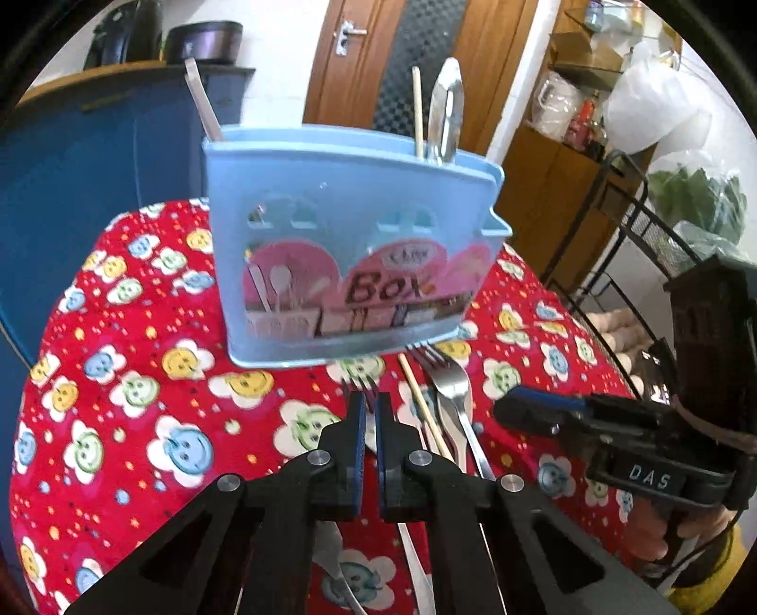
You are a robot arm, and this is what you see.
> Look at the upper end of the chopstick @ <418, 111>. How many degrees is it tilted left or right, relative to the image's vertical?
3° left
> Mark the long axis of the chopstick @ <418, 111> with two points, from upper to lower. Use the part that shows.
<415, 65> and <419, 158>
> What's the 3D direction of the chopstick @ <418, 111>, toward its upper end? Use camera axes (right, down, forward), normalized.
x=-0.04, y=-0.86, z=-0.50
